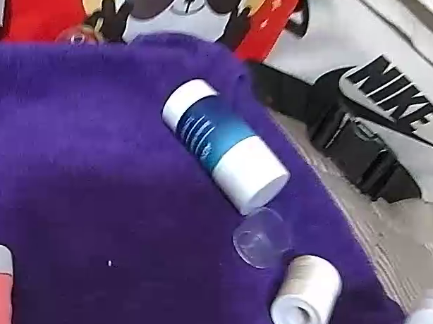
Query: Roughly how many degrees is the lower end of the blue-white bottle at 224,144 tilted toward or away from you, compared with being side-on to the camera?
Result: toward me by 21°
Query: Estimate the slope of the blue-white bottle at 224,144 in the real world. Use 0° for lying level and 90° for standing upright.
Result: 2°
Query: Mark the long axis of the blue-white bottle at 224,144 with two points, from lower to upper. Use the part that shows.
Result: 270,201 and 174,91
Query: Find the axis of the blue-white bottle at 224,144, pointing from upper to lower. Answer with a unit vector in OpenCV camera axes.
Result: (0.61, 0.72, -0.34)
